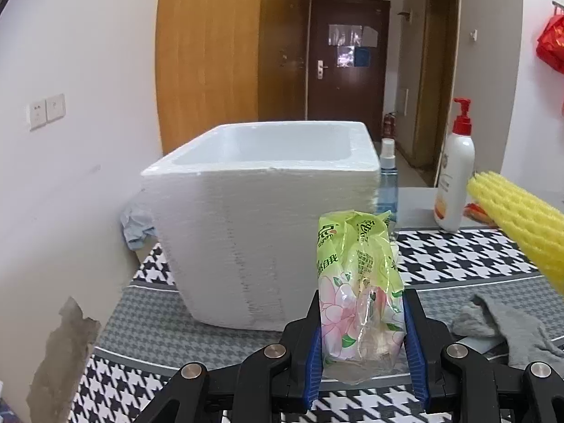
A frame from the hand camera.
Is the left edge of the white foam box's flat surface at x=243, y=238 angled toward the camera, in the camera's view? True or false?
False
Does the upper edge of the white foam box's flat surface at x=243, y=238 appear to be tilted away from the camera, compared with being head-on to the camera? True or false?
False
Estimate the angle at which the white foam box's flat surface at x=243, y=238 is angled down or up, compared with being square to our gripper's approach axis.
Down by 15 degrees
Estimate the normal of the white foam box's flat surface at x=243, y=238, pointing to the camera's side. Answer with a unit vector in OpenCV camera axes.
x=-0.17, y=0.47, z=-0.87
